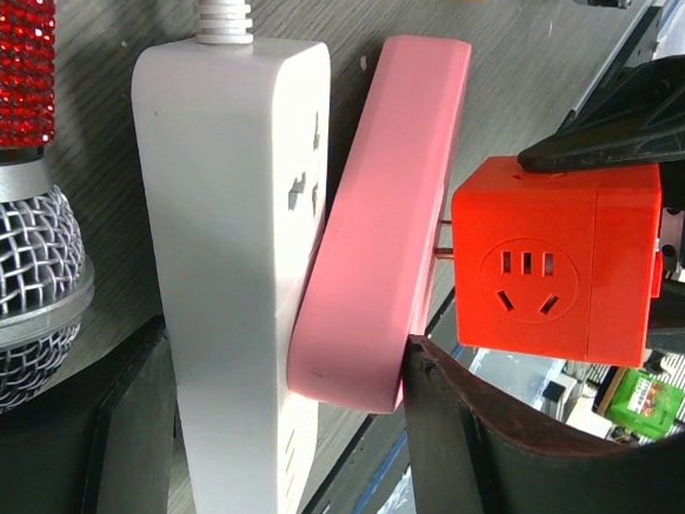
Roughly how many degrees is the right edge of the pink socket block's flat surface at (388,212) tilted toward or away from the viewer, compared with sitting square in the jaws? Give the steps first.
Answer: Normal (right, down, forward): (-0.04, -0.47, -0.88)
Line between the fingertips: (1.00, 0.00, 0.08)
Result: 6 deg toward
